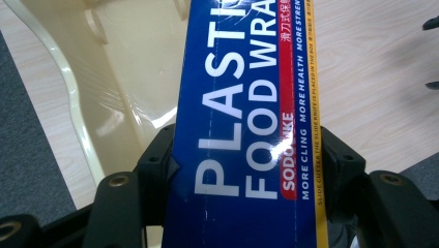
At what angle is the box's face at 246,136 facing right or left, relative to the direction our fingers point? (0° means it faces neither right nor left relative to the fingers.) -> Left by 2°
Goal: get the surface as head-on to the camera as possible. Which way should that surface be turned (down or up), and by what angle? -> Turn it down by 13°
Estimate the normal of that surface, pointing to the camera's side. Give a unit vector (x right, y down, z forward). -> (-0.03, -0.27, -0.96)
